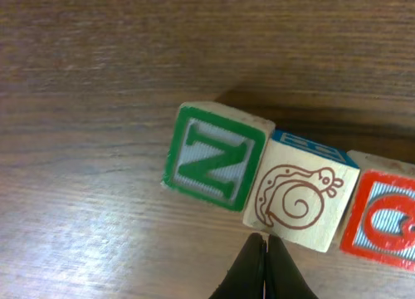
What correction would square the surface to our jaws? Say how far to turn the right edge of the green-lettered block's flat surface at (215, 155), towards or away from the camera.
Turn it away from the camera by 7 degrees.
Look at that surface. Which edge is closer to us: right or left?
The right edge.
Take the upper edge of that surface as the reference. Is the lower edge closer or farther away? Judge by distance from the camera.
Farther away.
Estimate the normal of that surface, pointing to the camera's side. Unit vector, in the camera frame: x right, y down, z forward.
[-0.32, 0.16, -0.93]
